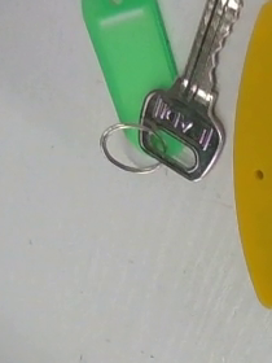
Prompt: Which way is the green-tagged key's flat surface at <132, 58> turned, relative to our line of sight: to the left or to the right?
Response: to the left

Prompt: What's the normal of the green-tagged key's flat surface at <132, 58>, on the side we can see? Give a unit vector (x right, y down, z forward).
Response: [-0.59, 0.24, -0.77]

